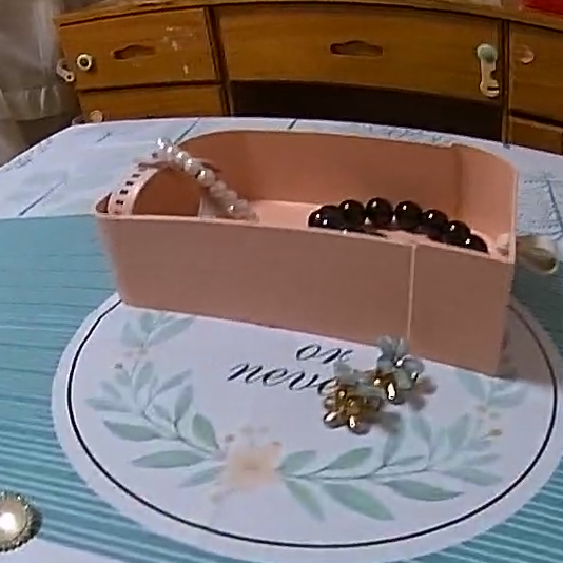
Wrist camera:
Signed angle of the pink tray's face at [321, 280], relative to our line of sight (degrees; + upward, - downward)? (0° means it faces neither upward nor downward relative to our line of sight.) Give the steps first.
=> Normal (right, down, forward): x=-0.34, y=0.49, z=-0.80
Result: -31
